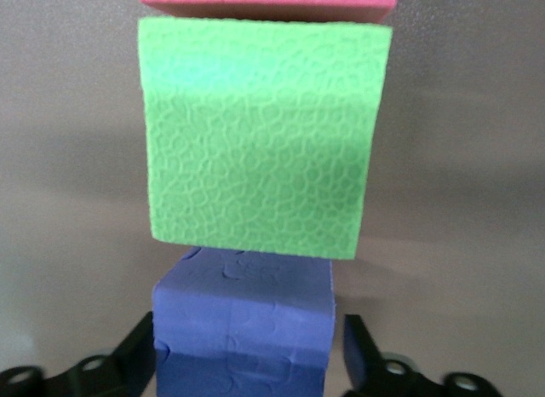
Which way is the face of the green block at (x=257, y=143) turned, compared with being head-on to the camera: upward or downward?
downward
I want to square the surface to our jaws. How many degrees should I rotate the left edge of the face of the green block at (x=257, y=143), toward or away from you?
turn it 7 degrees toward me
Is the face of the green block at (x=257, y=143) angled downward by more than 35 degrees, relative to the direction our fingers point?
no
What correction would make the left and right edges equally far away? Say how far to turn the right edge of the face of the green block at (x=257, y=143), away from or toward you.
turn it 10 degrees away from me
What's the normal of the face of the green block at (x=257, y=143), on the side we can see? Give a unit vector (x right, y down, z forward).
(-0.13, 0.32, -0.94)
